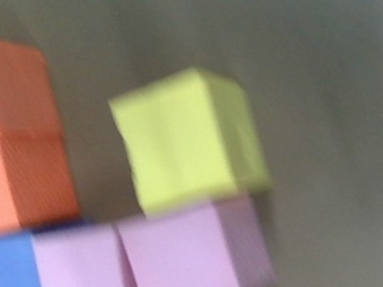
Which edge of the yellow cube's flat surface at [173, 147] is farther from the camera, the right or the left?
Left.
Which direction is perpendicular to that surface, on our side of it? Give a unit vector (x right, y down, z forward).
[-0.42, -0.02, -0.91]
